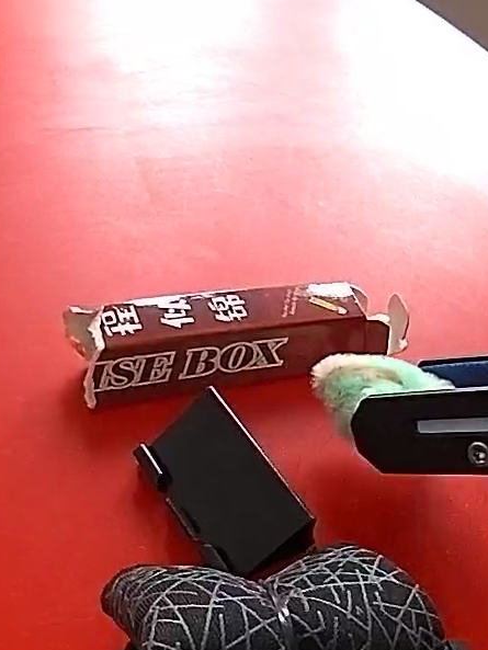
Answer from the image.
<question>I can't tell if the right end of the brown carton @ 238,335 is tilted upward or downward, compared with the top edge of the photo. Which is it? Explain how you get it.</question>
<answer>Ends: right 408,314; left 69,363
Result: Upward</answer>
